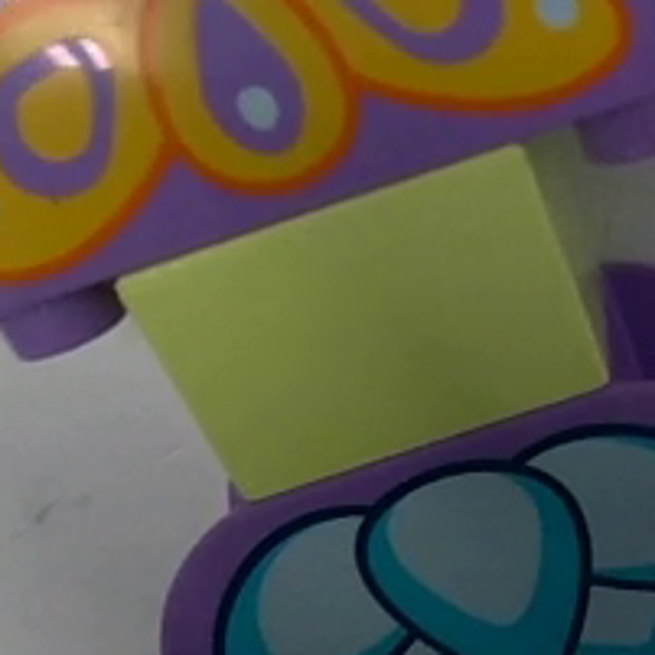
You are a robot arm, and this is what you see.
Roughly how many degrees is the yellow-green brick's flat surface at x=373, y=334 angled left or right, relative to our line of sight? Left by 6 degrees.
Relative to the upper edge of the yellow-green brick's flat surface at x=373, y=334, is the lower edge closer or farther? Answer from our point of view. Farther.
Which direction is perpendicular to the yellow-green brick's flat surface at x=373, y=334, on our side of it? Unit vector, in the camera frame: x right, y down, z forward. [-0.12, 0.35, -0.93]
